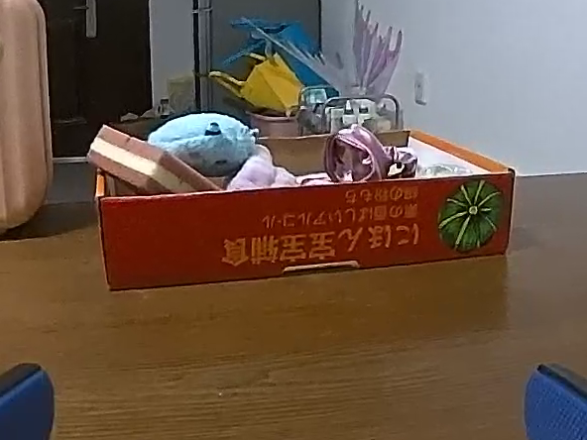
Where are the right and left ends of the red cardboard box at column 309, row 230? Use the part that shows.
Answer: column 517, row 208 and column 101, row 249
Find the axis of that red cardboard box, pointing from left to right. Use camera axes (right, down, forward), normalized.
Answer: x=0.97, y=-0.09, z=0.21
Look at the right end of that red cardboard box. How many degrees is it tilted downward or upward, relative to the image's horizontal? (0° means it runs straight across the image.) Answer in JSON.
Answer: {"direction": "up", "degrees": 6}
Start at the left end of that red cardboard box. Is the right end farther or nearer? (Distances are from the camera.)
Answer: farther
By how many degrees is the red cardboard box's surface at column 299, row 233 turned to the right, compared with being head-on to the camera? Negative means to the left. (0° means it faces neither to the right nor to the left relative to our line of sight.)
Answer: 14
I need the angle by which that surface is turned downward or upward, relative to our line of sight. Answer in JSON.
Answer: {"direction": "down", "degrees": 19}
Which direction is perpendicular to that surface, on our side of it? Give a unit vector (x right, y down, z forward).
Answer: x=0.23, y=0.31, z=-0.92
